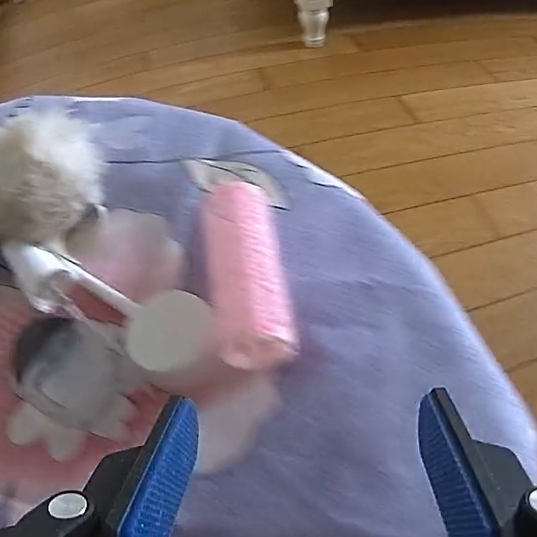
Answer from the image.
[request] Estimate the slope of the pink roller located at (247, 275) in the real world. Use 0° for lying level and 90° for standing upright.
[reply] 7 degrees
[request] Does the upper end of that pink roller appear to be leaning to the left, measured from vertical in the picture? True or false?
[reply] true
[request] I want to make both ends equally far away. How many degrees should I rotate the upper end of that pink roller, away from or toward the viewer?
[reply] turn it 30 degrees toward the viewer
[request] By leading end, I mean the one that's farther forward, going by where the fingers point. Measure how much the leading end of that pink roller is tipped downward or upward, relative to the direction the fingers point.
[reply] 46 degrees upward
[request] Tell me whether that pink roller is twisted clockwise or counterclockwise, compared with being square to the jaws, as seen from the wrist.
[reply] counterclockwise
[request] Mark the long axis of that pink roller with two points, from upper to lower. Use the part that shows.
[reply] (234, 181) and (263, 369)
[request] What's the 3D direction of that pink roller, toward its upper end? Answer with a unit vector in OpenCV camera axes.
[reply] (-0.15, -0.86, 0.50)
